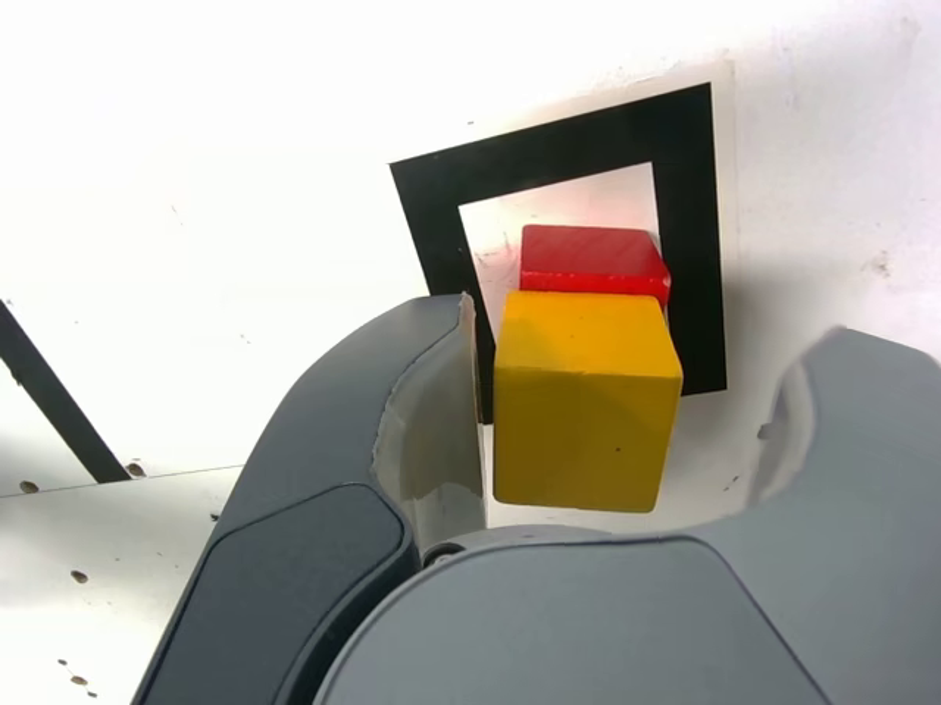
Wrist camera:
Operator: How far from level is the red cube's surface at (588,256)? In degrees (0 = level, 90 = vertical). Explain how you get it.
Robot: Normal (right, down, forward): (-0.01, -0.84, -0.54)
Up: (-0.10, 0.51, -0.86)
Result: 88°
